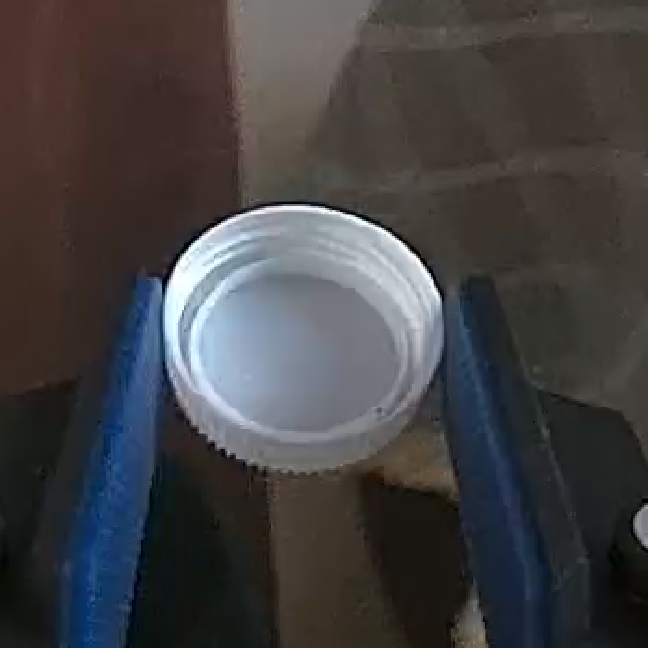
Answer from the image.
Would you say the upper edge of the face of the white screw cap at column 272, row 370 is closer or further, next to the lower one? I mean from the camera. Further
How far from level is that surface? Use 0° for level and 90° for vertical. 8°
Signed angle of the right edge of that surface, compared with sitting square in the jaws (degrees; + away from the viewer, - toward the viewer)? 3
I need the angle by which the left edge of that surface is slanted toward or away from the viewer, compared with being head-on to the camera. 3° toward
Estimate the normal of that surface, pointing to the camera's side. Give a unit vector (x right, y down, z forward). [0.09, -0.52, -0.85]
